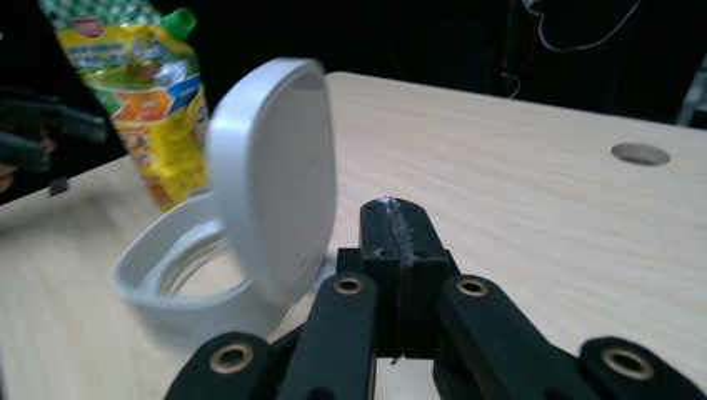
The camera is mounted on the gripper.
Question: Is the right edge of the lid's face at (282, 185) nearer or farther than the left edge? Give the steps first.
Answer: Normal (right, down, forward): (0.97, 0.12, -0.21)
Result: farther

